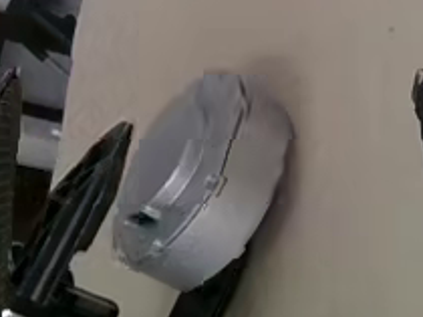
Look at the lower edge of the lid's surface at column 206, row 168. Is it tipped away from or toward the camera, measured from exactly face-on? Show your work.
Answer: Normal (right, down, forward): x=-0.75, y=-0.40, z=-0.52
Result: toward
